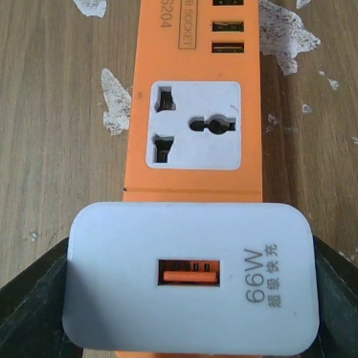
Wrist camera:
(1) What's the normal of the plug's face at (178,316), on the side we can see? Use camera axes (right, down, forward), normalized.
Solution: [-0.07, -0.11, -0.99]
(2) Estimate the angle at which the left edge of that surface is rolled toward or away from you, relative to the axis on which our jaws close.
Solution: Away from me by 2 degrees
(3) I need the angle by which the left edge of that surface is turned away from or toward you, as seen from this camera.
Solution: Away from me by 4 degrees
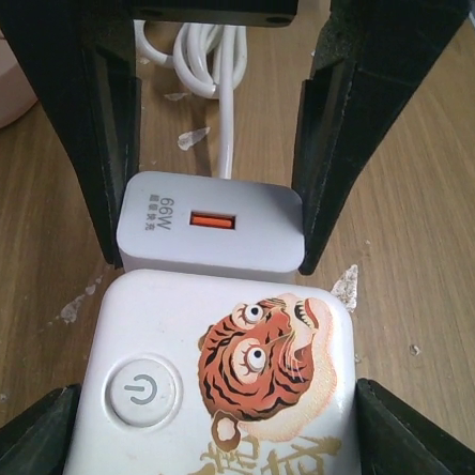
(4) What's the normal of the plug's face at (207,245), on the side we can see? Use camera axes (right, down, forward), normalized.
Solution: [0.11, -0.52, -0.85]
